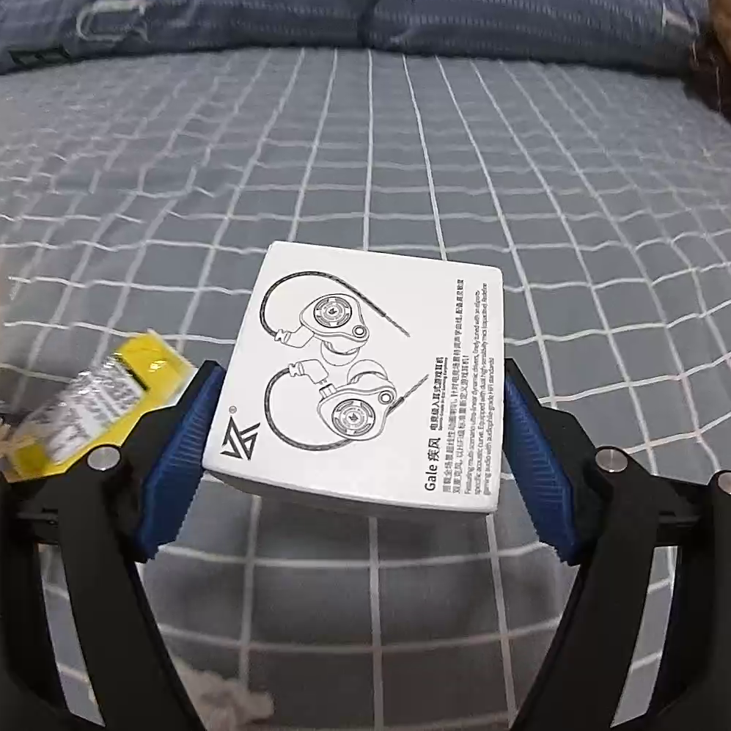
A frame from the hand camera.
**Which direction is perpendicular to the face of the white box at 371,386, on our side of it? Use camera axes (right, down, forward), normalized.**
x=-0.01, y=-0.41, z=-0.91

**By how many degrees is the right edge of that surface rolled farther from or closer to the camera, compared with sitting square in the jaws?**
Closer to the camera by 1 degree.

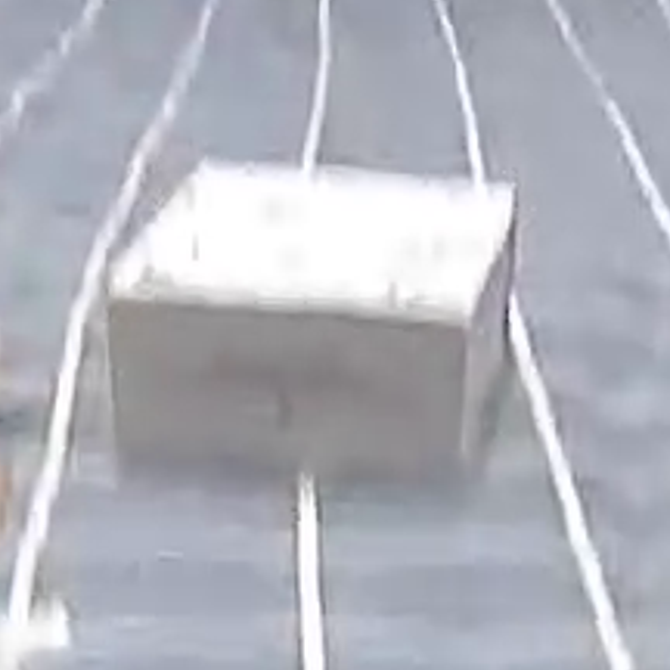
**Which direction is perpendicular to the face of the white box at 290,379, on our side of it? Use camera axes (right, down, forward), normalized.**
x=-0.20, y=0.31, z=-0.93

